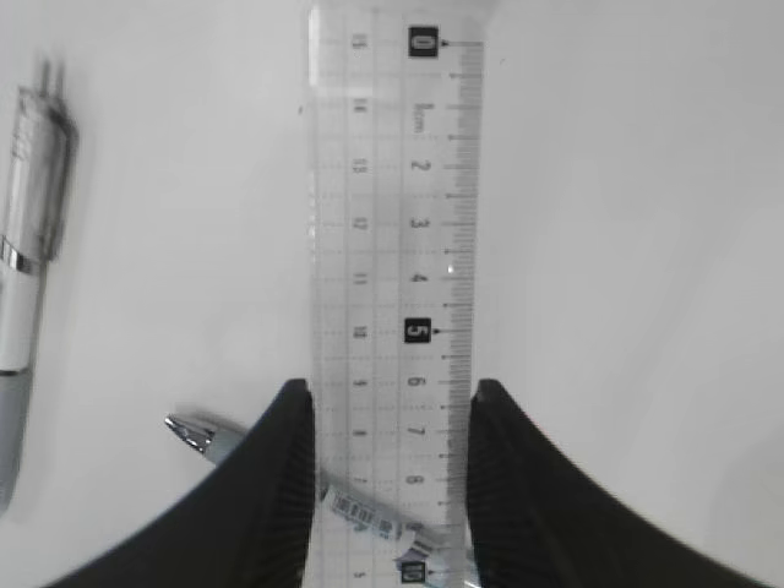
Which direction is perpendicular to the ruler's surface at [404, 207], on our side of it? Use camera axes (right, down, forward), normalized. x=0.05, y=0.30, z=-0.95
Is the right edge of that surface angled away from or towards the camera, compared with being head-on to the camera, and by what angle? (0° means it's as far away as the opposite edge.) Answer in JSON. {"direction": "away", "degrees": 4}
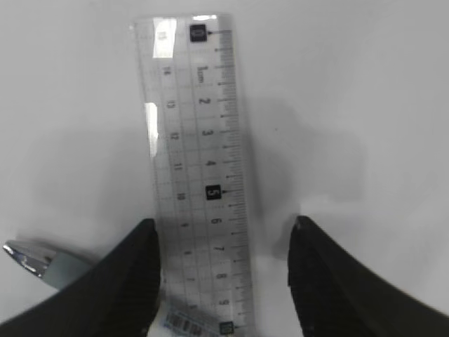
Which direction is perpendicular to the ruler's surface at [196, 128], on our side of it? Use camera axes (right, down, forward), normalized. x=0.00, y=0.30, z=-0.96
